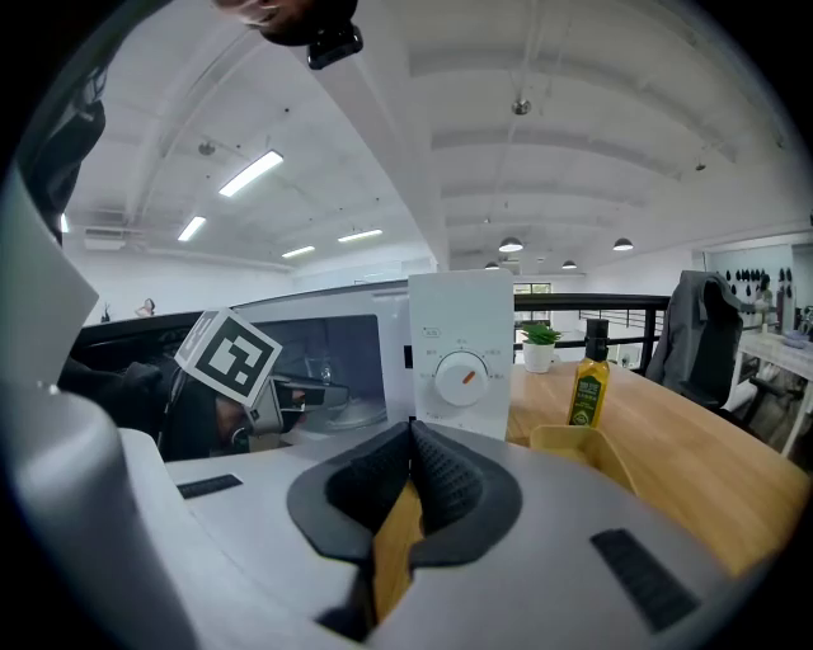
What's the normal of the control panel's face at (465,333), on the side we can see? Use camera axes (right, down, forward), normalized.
(-0.30, 0.15, -0.94)
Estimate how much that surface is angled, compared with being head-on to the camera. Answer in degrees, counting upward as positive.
-11
